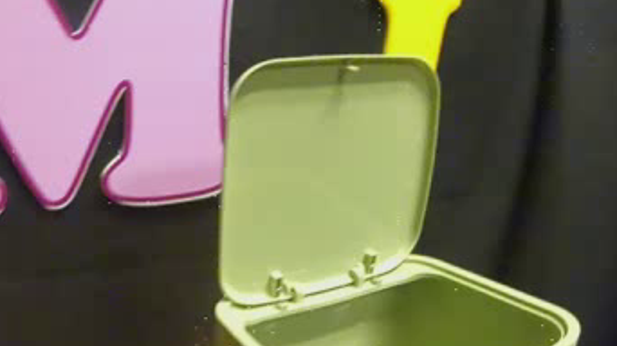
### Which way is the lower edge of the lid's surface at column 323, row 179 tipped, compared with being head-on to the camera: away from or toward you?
Away from me

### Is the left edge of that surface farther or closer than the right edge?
Closer

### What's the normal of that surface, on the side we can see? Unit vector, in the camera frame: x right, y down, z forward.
x=0.58, y=0.24, z=-0.78

